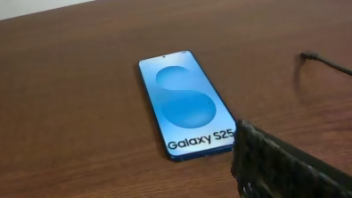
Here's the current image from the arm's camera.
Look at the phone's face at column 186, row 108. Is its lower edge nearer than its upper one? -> yes
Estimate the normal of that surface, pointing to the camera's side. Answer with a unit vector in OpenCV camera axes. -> (-0.06, -0.71, -0.70)
